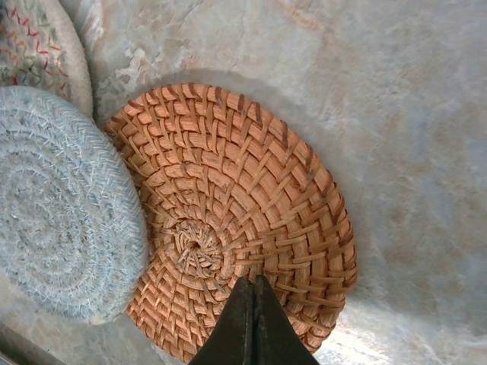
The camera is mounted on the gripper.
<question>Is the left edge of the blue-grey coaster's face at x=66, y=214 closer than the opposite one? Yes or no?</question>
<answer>No.</answer>
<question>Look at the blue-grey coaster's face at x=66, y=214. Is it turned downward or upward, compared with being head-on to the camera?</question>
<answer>Down.</answer>
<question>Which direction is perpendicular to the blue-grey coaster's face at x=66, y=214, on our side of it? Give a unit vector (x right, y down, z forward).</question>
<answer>[-0.42, 0.25, -0.87]</answer>
